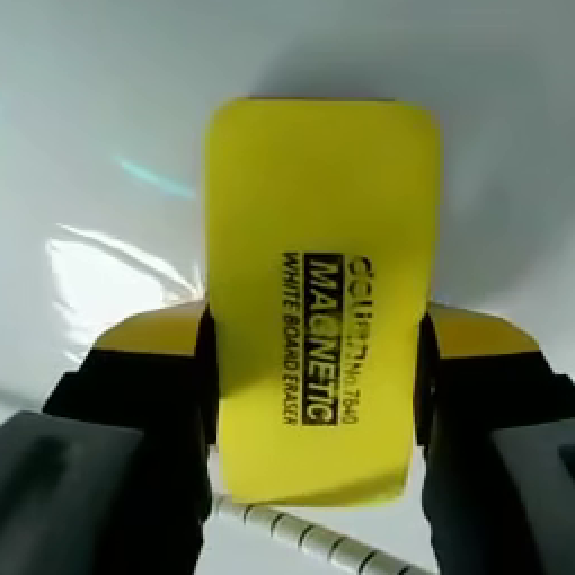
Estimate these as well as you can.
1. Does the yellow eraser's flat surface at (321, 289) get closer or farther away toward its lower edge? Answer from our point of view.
farther away
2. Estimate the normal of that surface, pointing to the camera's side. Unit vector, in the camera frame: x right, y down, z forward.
(-0.04, 0.32, -0.95)
